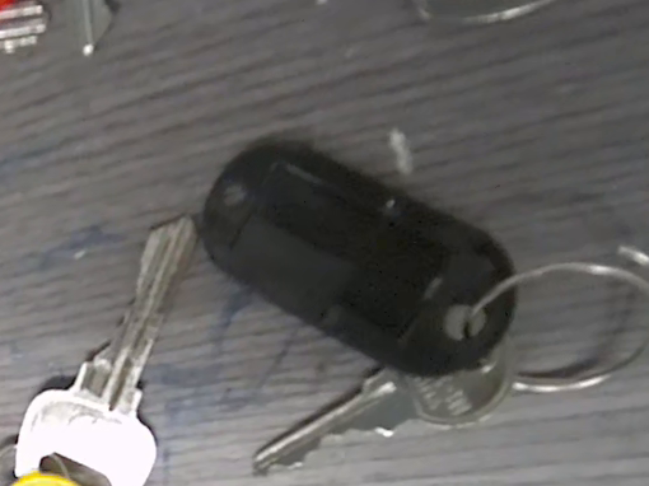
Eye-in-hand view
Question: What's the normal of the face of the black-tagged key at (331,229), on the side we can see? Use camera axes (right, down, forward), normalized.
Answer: (-0.01, -0.07, -1.00)

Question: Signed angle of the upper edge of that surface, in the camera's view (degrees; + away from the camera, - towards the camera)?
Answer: 5

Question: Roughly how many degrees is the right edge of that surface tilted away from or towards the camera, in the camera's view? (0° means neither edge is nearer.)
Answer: 0°.

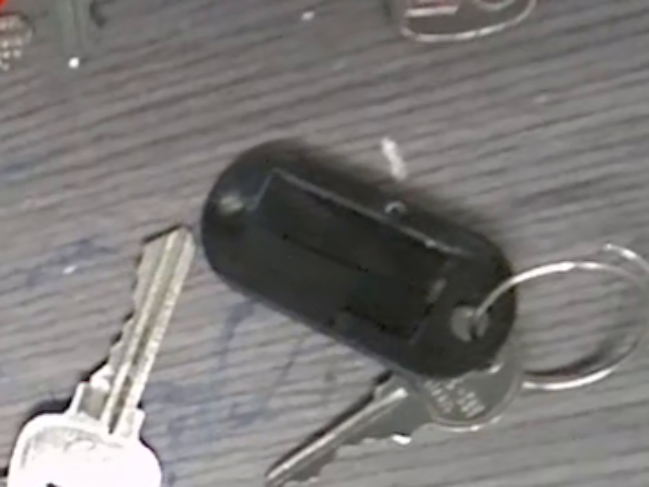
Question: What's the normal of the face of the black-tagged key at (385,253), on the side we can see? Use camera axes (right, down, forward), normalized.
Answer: (0.10, -0.17, -0.98)

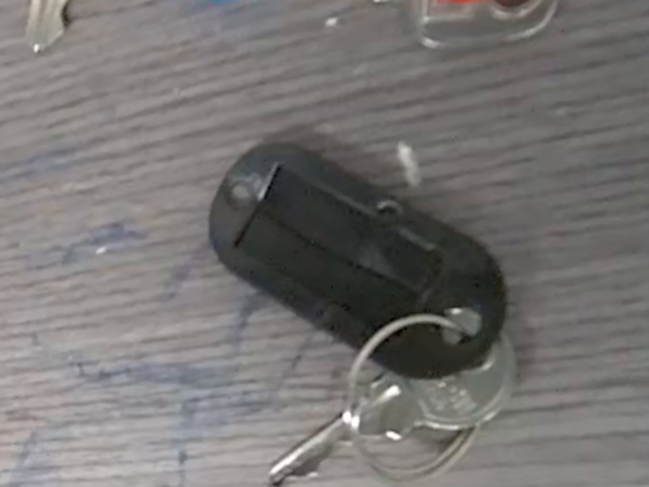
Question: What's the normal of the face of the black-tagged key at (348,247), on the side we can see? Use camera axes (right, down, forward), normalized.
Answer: (-0.12, -0.23, -0.97)

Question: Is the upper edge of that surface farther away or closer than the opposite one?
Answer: Farther away.

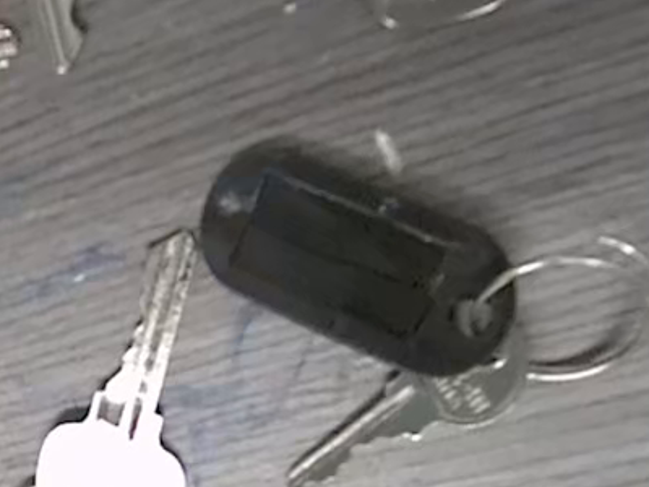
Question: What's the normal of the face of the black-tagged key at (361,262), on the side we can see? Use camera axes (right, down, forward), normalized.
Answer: (-0.09, -0.04, -1.00)

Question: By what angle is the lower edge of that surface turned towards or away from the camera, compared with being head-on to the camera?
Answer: 2° towards.

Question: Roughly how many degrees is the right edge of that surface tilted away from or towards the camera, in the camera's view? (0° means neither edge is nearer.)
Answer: 3° towards.

